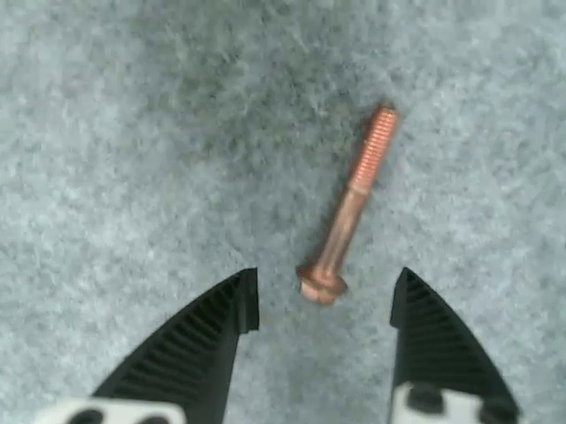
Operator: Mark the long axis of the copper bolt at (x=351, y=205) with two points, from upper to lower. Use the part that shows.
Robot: (x=392, y=106) and (x=312, y=300)
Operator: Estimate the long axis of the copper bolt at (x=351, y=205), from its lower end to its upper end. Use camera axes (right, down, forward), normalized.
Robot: (0.33, -0.91, -0.27)
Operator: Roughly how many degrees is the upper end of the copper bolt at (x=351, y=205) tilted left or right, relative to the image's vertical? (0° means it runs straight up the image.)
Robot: Right by 22 degrees.
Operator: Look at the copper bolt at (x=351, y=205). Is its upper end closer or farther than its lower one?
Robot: Closer.
